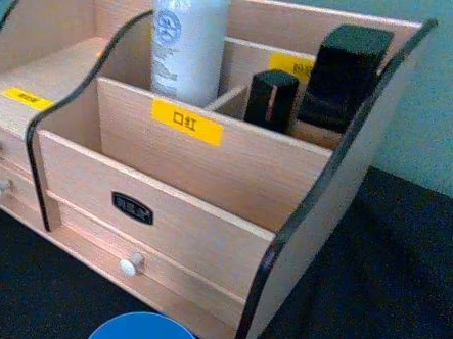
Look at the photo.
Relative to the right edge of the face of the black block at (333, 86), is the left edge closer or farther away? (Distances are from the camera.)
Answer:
farther away
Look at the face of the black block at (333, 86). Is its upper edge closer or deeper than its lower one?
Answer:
closer
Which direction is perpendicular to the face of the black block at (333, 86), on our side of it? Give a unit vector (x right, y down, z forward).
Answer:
(-0.44, 0.46, -0.77)
